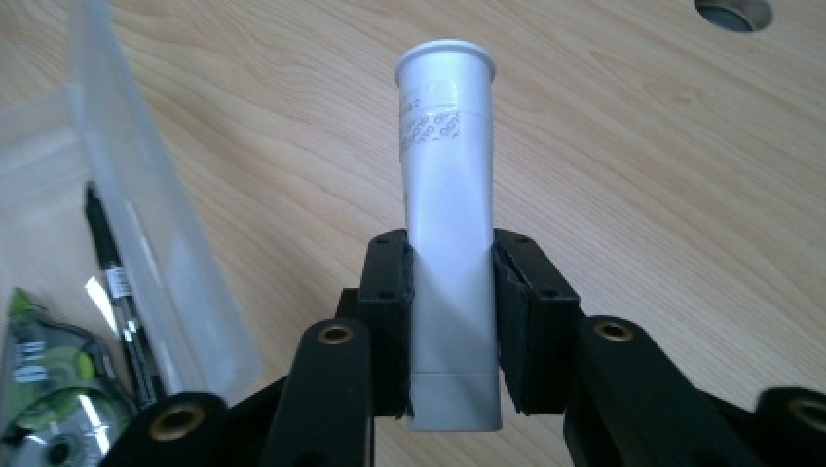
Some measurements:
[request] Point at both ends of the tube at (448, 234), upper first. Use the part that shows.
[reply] (439, 40) and (456, 431)
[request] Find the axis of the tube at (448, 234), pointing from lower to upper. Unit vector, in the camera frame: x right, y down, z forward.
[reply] x=-0.02, y=-0.97, z=0.22
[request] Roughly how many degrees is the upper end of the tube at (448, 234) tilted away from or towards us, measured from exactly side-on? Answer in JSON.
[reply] {"direction": "away", "degrees": 15}
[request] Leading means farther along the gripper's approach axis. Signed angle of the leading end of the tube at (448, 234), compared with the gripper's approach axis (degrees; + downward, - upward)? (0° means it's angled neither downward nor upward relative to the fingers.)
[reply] -59
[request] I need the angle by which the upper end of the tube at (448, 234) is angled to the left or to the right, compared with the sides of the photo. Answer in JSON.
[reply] {"direction": "left", "degrees": 3}
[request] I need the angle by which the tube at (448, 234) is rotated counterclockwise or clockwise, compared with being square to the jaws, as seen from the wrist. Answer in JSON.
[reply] {"direction": "CCW", "degrees": 2}
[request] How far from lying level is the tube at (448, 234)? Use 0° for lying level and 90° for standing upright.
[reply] 12°
